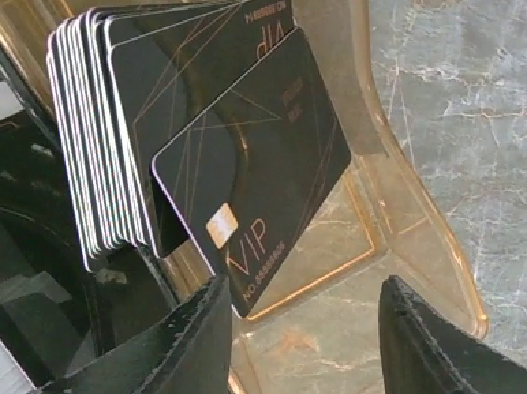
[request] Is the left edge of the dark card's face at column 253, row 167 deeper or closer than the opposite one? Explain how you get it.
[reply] Normal (right, down, forward): x=0.82, y=-0.07, z=-0.56
Result: Closer.
